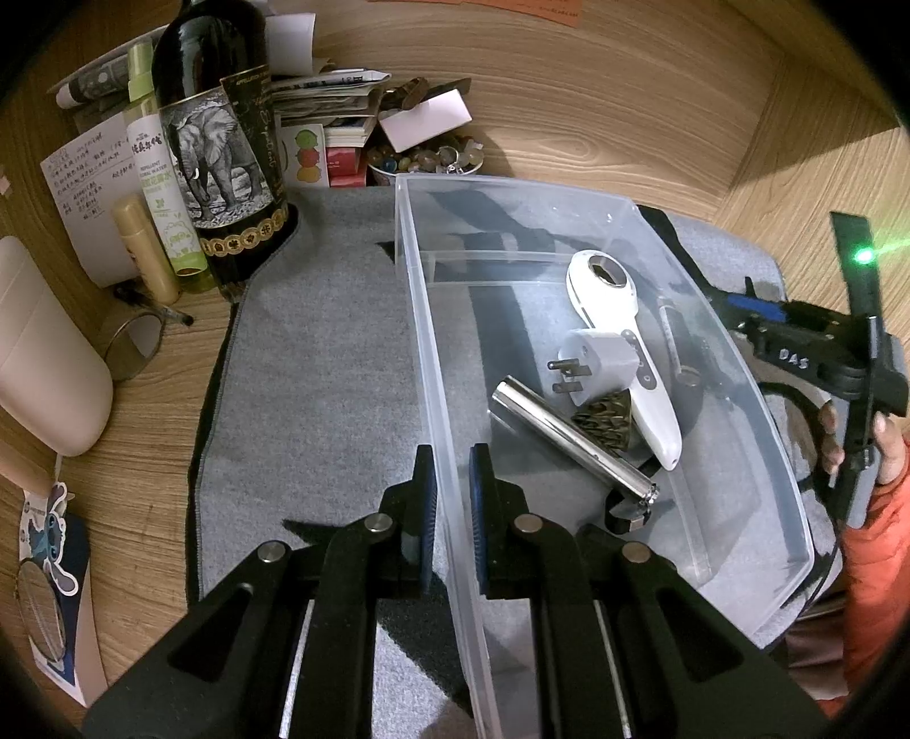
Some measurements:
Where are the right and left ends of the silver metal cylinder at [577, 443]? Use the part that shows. [654, 501] and [498, 384]
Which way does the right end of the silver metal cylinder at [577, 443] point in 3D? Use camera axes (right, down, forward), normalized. [0.77, 0.57, -0.28]
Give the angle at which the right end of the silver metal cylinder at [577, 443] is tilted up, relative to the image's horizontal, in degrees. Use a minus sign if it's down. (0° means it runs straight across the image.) -37
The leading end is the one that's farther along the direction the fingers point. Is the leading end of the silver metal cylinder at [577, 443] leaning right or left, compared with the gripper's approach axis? Left
